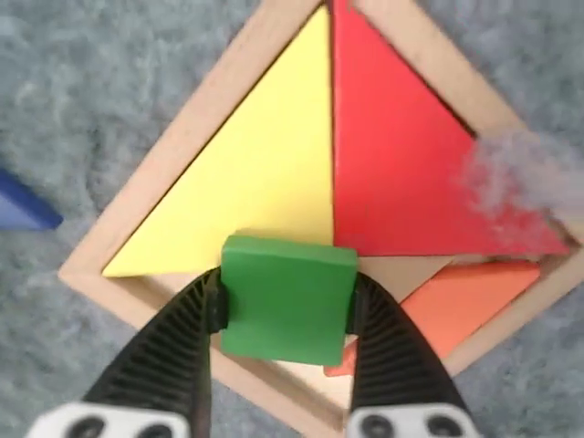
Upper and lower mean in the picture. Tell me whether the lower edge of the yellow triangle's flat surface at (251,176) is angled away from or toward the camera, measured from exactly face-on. Away
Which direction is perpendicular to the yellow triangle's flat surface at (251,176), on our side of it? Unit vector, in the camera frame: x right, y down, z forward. [0.00, 0.37, -0.93]
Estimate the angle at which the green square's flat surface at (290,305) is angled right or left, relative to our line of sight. 6° left
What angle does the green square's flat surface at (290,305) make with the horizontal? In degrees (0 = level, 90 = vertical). 5°
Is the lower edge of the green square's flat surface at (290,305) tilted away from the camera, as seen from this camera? Yep
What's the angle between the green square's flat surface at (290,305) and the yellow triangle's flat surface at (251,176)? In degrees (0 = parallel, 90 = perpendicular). 6°
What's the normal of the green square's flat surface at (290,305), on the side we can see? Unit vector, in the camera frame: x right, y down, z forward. [-0.08, 0.43, -0.90]
